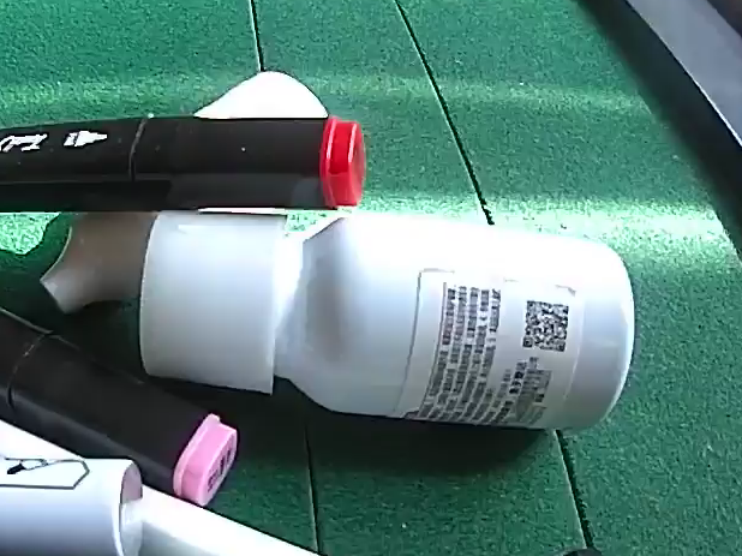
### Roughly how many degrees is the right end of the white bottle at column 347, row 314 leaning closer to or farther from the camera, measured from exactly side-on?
0°

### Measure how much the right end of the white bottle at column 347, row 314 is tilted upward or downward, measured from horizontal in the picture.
5° downward

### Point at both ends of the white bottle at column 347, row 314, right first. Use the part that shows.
column 633, row 342 and column 59, row 289

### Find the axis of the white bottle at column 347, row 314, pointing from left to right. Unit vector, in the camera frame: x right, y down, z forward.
[1.00, 0.09, 0.03]

